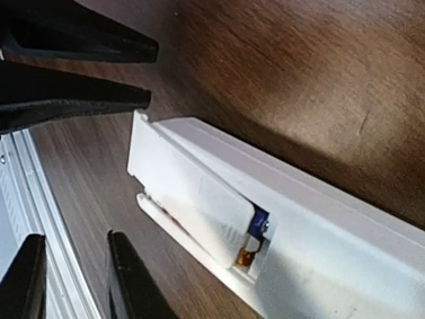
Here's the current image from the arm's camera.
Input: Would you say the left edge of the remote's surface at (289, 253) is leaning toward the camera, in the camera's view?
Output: nope
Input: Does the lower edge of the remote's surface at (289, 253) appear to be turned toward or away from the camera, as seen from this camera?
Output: away
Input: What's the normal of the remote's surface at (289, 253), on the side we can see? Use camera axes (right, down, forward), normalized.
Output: (-0.70, 0.13, -0.71)
